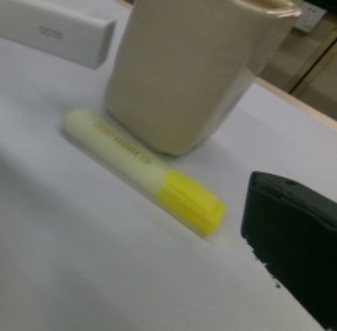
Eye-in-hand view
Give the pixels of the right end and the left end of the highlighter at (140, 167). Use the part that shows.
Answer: (221, 222) and (65, 115)
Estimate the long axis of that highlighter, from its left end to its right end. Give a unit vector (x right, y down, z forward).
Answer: x=0.82, y=0.57, z=-0.06
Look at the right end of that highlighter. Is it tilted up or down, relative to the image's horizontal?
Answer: Down.
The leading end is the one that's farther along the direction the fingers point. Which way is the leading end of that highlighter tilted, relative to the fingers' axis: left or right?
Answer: Left.
